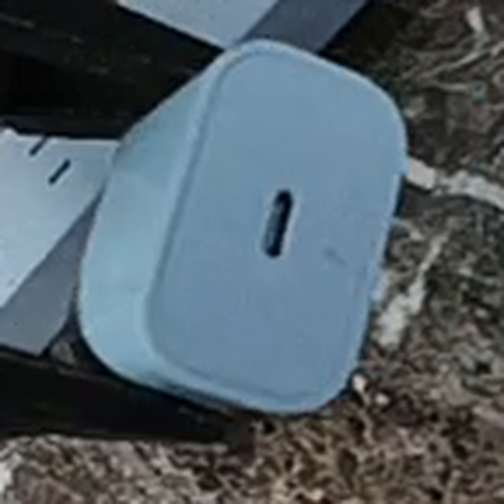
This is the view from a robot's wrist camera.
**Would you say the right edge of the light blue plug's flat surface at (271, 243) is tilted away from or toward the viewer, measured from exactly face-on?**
away

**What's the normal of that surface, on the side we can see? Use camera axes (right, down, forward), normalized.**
[0.33, -0.10, -0.94]

